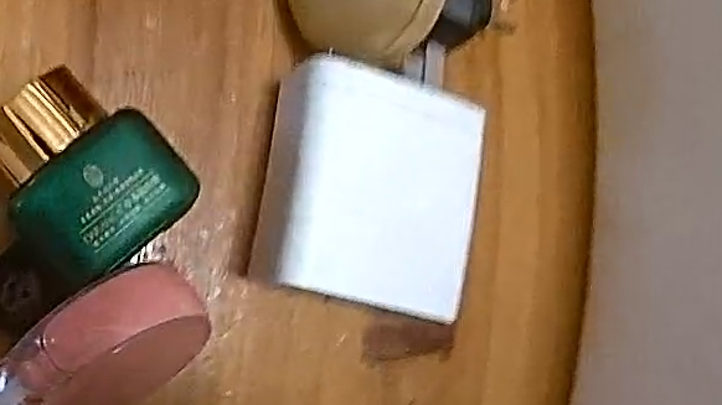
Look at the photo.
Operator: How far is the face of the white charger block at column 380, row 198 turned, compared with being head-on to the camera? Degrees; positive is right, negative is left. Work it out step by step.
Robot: Normal (right, down, forward): [0.46, -0.05, -0.89]
Result: 29
